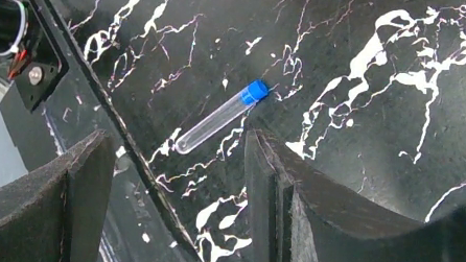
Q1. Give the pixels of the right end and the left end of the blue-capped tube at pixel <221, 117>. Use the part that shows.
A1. <266, 83> and <175, 152>

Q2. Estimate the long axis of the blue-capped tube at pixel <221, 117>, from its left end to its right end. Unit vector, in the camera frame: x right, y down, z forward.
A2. (0.71, -0.51, -0.49)

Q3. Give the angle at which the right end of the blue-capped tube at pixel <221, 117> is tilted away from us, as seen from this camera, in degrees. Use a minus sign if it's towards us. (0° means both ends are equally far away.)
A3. -30

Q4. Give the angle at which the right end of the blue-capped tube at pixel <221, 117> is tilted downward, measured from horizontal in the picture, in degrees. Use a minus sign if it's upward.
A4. -37

